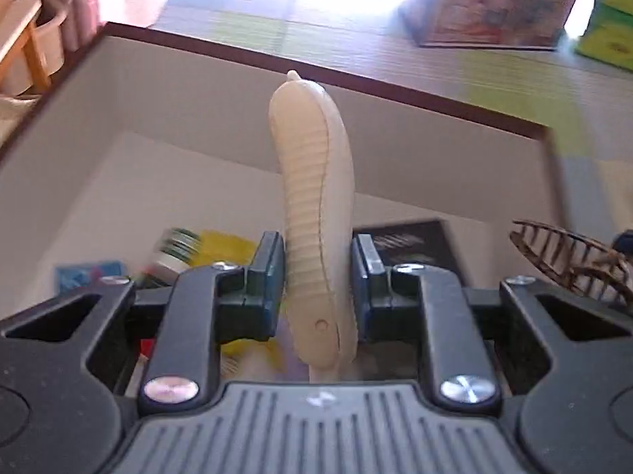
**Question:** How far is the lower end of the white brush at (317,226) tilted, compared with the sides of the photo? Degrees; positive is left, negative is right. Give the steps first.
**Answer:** Ends: lower (325,380); upper (310,70)
Result: -3

